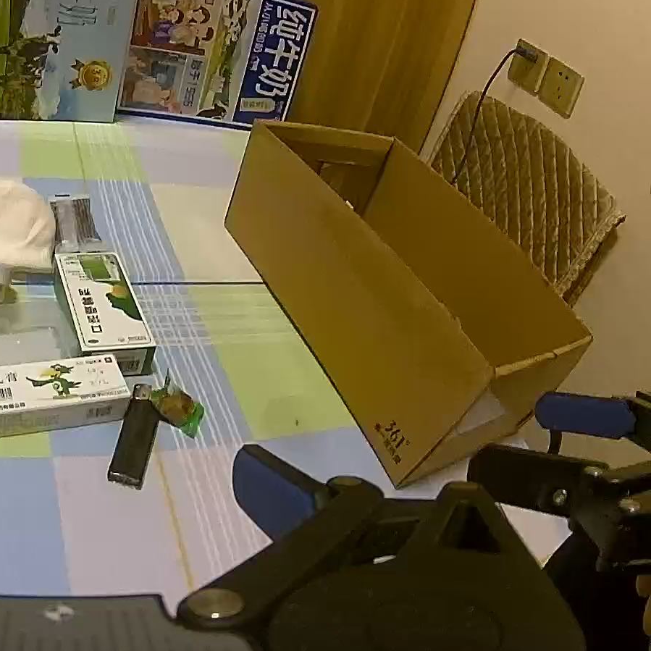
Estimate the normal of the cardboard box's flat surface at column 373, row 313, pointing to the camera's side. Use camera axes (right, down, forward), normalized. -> x=-0.76, y=0.12, z=-0.64
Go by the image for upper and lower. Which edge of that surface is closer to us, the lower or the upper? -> the upper edge
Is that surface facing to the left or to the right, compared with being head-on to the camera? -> to the left
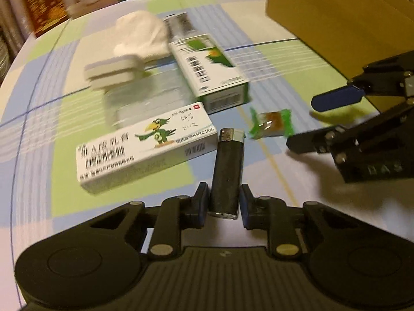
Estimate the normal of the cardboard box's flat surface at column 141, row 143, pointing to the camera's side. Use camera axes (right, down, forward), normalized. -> x=-0.02, y=-0.46, z=-0.89
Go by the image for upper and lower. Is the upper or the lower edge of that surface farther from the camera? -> the upper edge
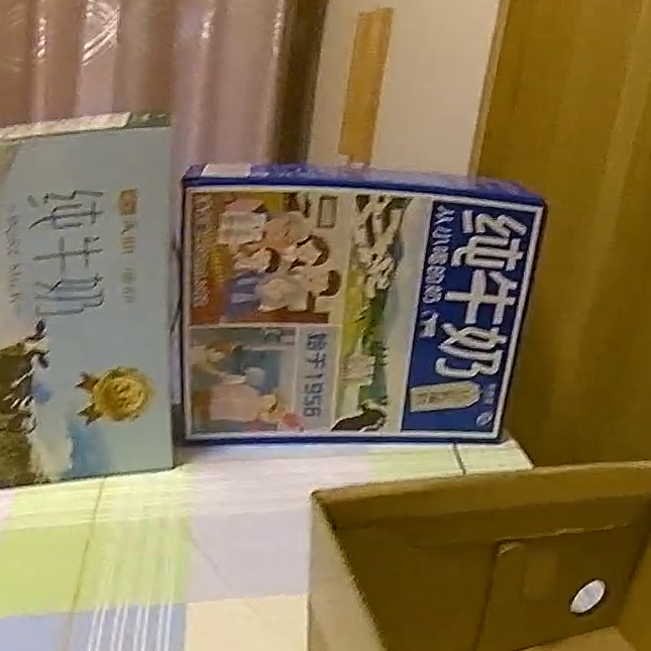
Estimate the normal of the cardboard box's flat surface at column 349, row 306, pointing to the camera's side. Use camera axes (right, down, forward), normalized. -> x=0.09, y=0.33, z=-0.94
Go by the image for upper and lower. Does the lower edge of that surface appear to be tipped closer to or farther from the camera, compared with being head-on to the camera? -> farther from the camera
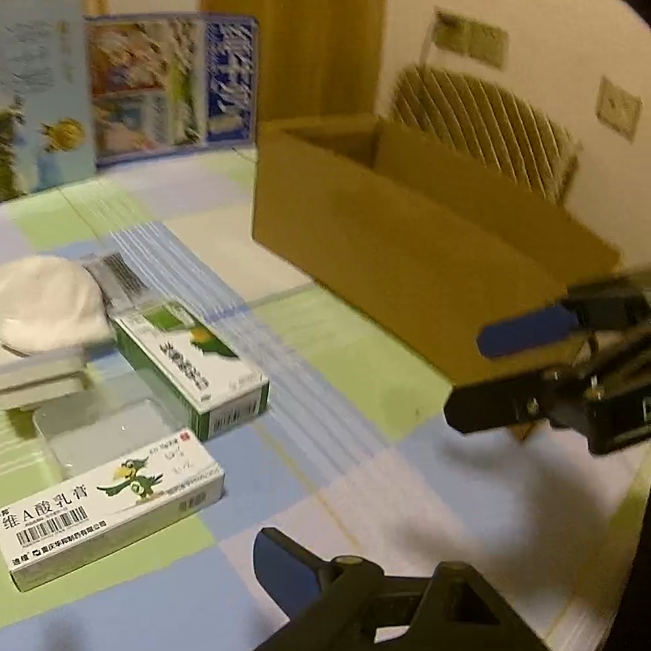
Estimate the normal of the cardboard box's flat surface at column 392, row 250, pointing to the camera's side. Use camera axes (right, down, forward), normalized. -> x=-0.65, y=0.36, z=-0.67
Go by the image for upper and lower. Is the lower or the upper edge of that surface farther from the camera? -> the lower edge
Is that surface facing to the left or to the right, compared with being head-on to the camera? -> to the left
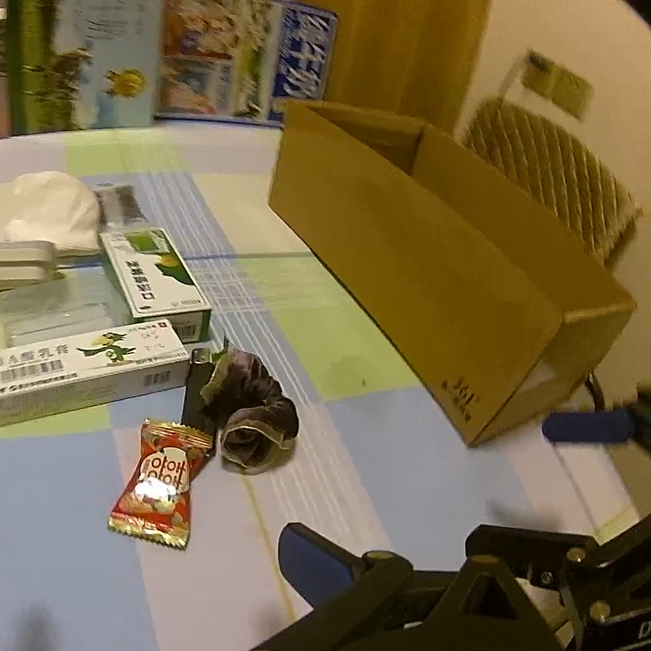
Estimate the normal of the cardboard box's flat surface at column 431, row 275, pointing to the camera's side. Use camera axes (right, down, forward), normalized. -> x=-0.80, y=0.17, z=-0.58
